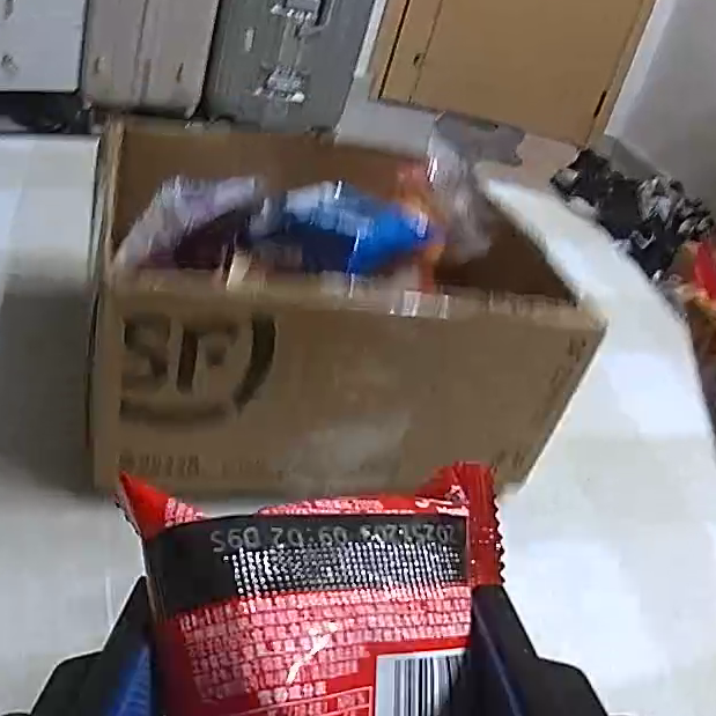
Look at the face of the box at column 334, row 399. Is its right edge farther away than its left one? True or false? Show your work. Normal (right, down, forward): [0.24, 0.62, -0.75]
Result: true
